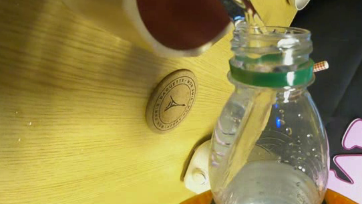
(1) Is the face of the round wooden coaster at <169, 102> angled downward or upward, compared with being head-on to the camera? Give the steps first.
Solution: Normal (right, down, forward): x=0.76, y=0.35, z=-0.56
Result: downward
